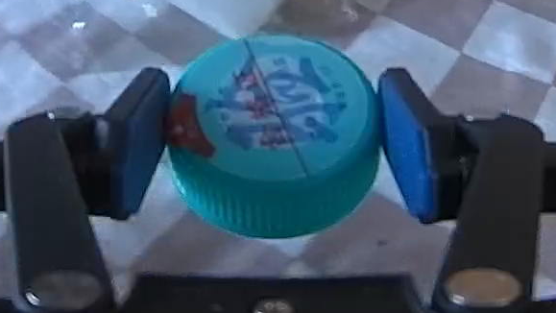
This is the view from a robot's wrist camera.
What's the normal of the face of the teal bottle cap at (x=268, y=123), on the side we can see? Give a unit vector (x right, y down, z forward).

[-0.01, -0.56, -0.83]

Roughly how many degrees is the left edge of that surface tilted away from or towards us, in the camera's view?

away by 1 deg

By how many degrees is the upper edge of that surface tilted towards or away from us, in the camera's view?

away by 37 deg

